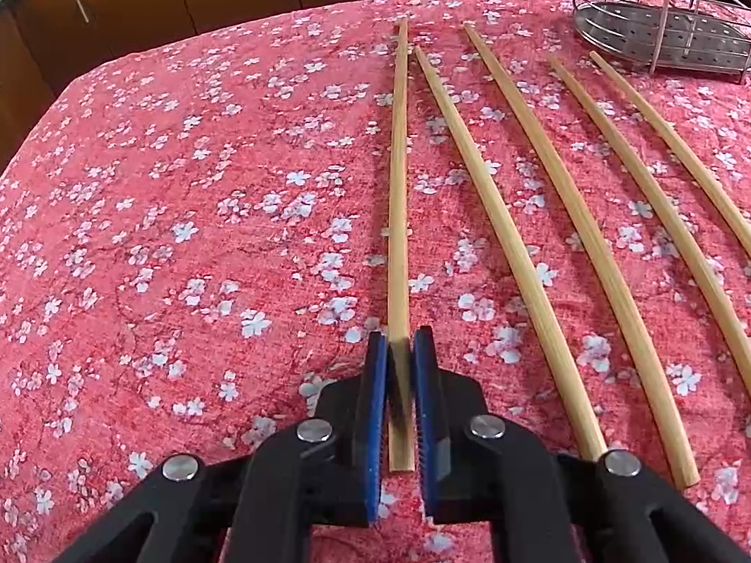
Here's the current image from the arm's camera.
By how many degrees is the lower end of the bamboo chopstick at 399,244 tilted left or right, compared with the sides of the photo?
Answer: 0°
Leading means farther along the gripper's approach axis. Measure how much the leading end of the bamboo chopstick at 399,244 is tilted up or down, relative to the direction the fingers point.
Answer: up by 36°
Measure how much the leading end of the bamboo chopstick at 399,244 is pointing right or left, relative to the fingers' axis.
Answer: 0°
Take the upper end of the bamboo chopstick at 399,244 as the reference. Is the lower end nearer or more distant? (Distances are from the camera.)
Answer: nearer
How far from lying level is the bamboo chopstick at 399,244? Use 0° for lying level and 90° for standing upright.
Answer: 1°
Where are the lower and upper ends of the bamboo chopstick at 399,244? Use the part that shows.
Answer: 400,471 and 399,17
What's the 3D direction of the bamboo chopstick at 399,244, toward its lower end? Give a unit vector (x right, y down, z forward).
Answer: [-0.03, 0.84, -0.54]
